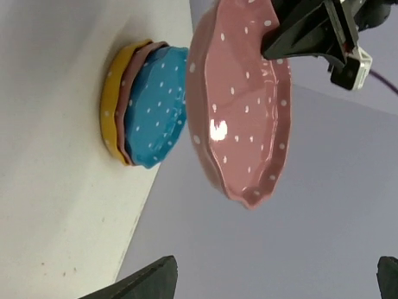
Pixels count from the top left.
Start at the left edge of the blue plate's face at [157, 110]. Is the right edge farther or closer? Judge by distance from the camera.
farther
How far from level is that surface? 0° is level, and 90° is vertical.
11 degrees
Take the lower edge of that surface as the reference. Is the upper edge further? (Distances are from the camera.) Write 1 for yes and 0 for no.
0
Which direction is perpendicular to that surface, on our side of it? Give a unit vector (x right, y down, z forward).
x=0.87, y=0.38, z=-0.31
